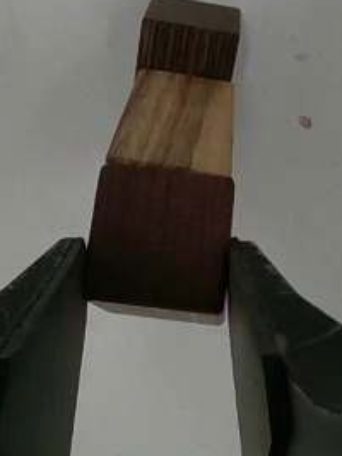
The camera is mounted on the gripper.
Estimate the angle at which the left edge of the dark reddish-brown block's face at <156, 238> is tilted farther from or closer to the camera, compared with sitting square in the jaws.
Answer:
3° farther.
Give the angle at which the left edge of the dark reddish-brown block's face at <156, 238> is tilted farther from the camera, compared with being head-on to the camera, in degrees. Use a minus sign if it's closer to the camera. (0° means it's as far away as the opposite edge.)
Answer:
6
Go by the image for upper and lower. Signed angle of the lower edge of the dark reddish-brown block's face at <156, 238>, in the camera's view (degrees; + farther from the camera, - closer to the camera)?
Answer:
-7
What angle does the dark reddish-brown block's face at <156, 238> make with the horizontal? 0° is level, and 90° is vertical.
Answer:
42°.
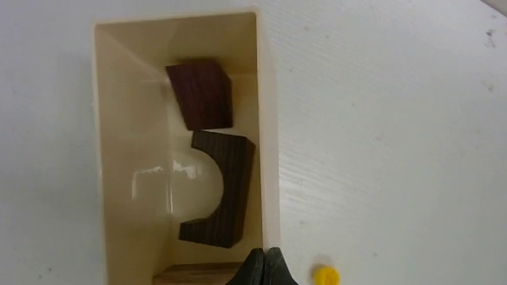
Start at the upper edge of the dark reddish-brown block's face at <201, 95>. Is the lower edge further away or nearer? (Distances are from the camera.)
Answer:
Further away.
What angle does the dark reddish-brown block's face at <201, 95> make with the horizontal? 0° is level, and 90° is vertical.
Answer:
30°.
